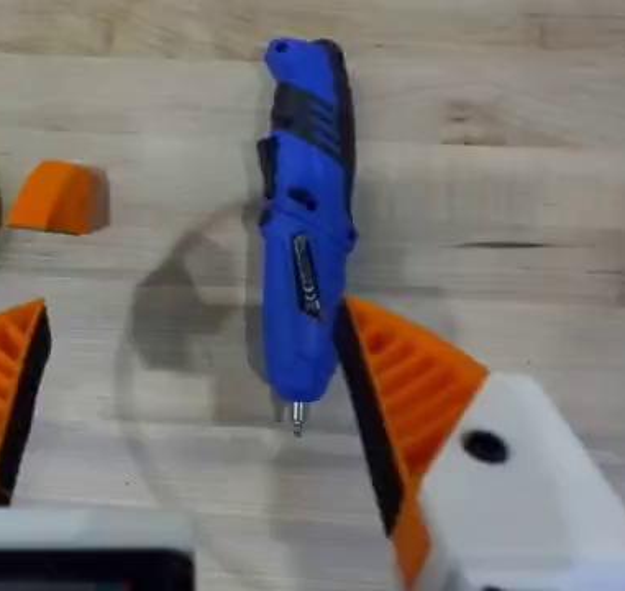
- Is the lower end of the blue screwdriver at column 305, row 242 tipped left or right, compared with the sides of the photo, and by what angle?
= 2 degrees left.
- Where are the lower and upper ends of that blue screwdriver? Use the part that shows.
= column 298, row 436 and column 313, row 38
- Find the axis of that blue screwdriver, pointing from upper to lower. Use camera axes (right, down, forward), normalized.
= x=-0.04, y=1.00, z=0.01
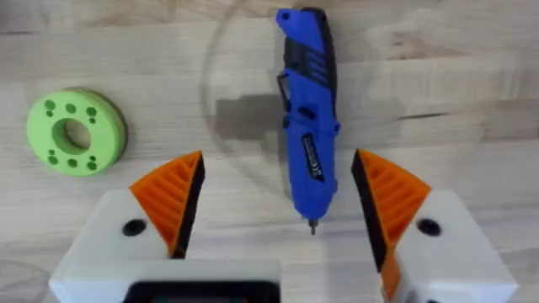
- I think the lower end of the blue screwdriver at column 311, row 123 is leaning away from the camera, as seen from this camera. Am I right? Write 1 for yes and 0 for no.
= 1
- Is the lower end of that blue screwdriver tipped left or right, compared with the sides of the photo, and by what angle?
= 2 degrees right.
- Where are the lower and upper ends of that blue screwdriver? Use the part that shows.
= column 315, row 234 and column 306, row 6
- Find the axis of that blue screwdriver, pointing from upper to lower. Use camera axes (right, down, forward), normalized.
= x=0.07, y=0.96, z=0.26
